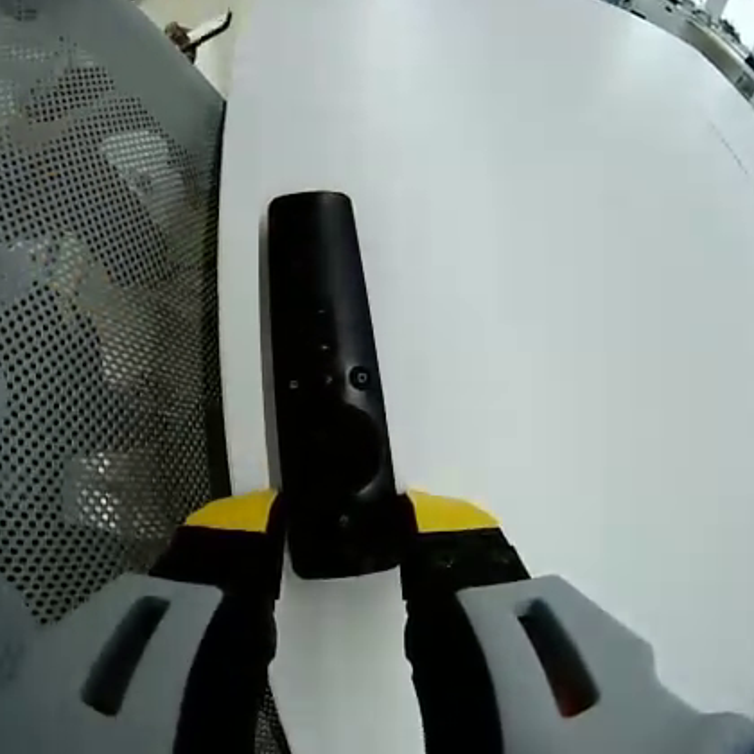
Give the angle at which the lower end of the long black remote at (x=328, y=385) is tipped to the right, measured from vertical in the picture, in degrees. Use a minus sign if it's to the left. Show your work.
Ends: lower (x=348, y=576); upper (x=311, y=192)
Result: 5

